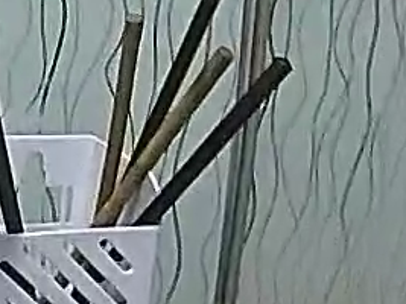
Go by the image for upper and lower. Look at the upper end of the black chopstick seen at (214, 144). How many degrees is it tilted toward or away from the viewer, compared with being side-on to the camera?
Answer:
Toward the viewer by 20°.
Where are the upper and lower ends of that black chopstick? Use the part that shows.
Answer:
(287, 59) and (139, 229)
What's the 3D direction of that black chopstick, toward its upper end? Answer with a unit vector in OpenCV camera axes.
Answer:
(0.61, -0.71, -0.35)
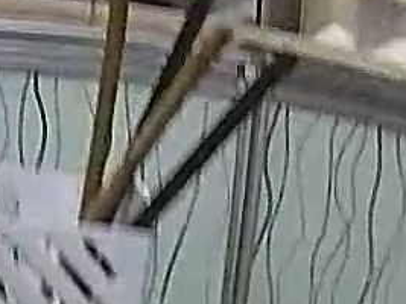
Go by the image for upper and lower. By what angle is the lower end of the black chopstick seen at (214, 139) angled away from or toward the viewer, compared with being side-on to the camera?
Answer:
Away from the viewer by 7°.
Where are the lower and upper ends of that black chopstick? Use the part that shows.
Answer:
(139, 228) and (290, 53)
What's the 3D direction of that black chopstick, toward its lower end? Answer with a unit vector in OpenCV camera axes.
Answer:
(-0.62, 0.77, 0.14)
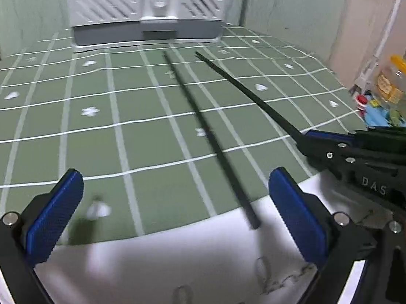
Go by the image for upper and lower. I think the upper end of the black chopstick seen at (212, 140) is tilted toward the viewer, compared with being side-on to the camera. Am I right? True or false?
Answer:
False.
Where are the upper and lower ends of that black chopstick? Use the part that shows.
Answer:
(164, 52) and (257, 228)
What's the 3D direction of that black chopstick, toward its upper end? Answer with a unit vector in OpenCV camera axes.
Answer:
(-0.35, -0.75, 0.56)
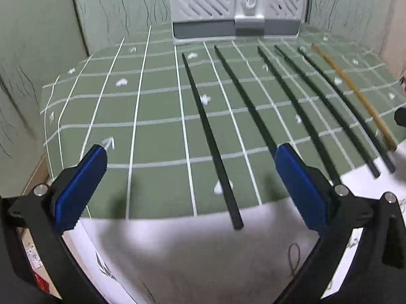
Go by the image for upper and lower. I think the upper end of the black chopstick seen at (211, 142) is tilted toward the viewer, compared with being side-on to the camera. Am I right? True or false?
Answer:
False.
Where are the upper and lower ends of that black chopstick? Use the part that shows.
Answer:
(182, 53) and (239, 229)
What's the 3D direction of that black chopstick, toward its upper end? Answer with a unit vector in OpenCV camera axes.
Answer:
(-0.22, -0.80, 0.55)
